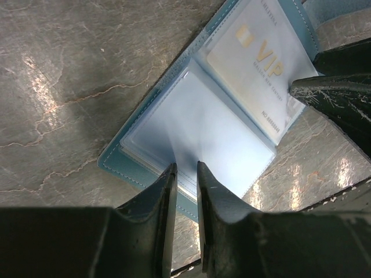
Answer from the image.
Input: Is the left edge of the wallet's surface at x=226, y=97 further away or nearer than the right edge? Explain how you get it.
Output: Normal (right, down, forward): [0.37, 0.28, -0.89]
Result: Nearer
